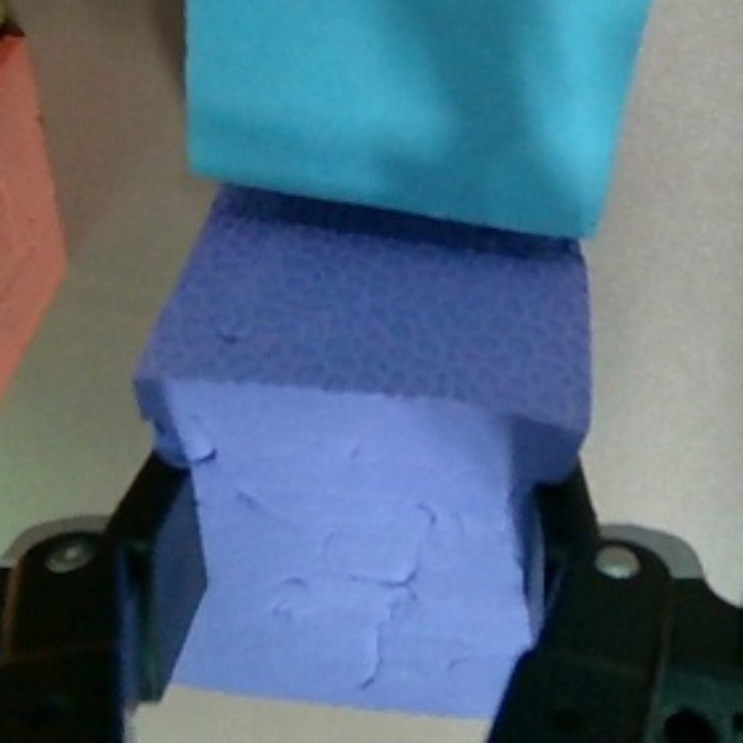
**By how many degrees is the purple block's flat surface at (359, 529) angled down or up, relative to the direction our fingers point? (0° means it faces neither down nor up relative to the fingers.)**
23 degrees down

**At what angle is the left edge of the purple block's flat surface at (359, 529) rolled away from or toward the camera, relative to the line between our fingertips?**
4 degrees away from the camera

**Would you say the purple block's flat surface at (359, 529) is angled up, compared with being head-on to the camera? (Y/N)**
N

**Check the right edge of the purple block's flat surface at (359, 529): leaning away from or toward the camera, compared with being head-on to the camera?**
Toward the camera

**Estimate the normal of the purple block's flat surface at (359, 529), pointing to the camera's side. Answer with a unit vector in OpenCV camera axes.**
x=-0.12, y=0.66, z=-0.74

